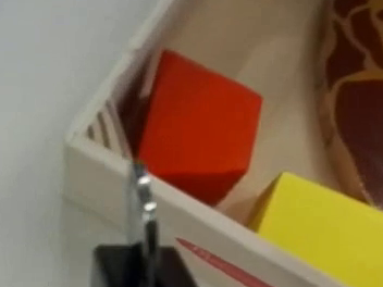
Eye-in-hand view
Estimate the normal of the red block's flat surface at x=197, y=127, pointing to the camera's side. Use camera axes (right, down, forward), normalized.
(0.15, -0.31, -0.94)

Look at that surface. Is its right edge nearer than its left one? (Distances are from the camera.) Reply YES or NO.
NO

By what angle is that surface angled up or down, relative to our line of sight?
up by 19°

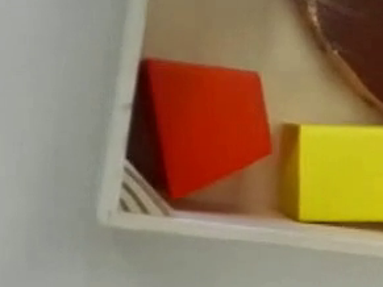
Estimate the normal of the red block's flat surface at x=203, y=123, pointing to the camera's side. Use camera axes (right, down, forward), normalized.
(0.14, 0.05, -0.99)

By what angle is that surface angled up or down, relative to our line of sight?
down by 2°

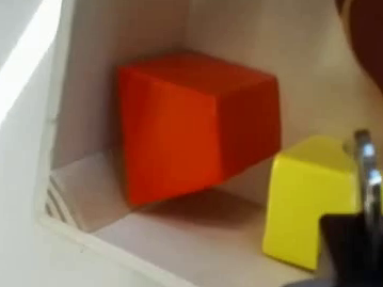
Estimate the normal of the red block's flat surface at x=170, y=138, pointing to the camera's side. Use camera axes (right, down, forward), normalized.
(-0.48, 0.21, -0.85)

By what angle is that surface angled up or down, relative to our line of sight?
down by 14°

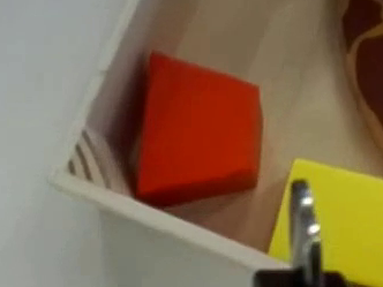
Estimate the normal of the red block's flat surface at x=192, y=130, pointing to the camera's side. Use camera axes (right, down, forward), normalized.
(-0.12, -0.18, -0.98)

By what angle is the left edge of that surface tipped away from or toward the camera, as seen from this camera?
away from the camera by 7°

